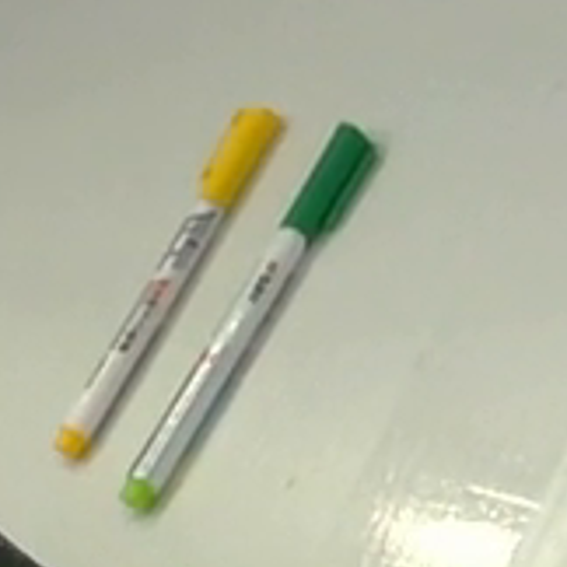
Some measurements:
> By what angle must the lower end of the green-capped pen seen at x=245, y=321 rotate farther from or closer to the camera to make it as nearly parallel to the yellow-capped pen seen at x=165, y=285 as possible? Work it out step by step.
Ends: lower x=130, y=506; upper x=363, y=131
Axis, upper to lower (right, down, forward): x=-0.48, y=0.81, z=-0.33
Other ends: lower x=66, y=457; upper x=266, y=109
Other axis, upper to lower: x=-0.43, y=0.82, z=-0.36
Result: Turn it closer to the camera by 2 deg.
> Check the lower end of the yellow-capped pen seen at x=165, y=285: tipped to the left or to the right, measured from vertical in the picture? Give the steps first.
Ends: lower x=66, y=457; upper x=266, y=109
Result: To the left.
